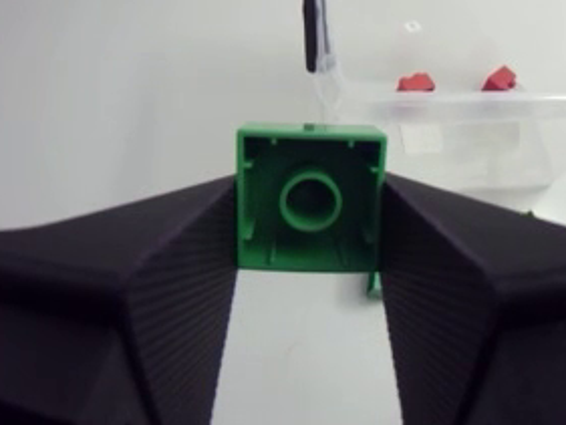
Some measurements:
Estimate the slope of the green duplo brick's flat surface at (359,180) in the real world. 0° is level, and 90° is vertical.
40°.

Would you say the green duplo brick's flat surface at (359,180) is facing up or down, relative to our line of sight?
Down.

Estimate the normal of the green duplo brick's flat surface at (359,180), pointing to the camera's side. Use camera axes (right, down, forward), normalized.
[-0.06, 0.30, -0.95]

